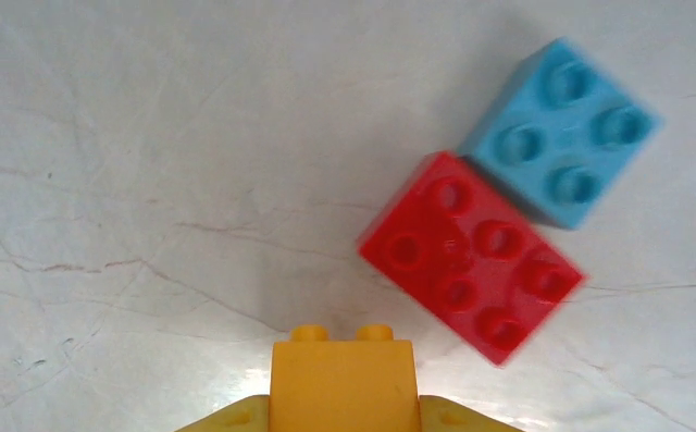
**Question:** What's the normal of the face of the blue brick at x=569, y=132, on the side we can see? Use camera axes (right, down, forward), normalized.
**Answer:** [0.04, 0.08, -1.00]

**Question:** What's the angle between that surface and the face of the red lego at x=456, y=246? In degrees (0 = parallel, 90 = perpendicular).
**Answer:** 0 deg

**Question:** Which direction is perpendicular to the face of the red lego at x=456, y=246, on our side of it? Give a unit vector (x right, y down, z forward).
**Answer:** [0.03, 0.08, -1.00]

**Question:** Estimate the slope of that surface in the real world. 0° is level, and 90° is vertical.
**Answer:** 1 deg

